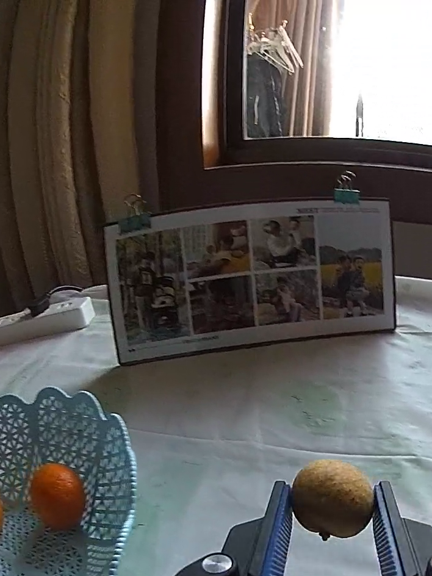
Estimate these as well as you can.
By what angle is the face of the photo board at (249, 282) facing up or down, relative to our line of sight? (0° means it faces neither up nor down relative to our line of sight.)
down by 1°

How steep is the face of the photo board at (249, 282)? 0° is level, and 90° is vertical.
71°

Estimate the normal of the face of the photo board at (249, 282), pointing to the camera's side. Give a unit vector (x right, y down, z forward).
(-0.04, 0.02, -1.00)

